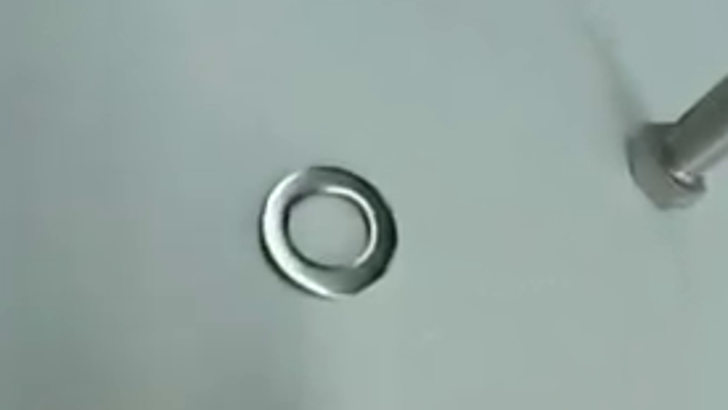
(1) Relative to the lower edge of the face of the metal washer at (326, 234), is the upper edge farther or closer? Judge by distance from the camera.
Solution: Farther.
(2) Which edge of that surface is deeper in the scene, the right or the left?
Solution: Right.
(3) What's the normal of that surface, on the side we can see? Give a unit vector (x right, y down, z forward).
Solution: [0.23, -0.45, -0.86]
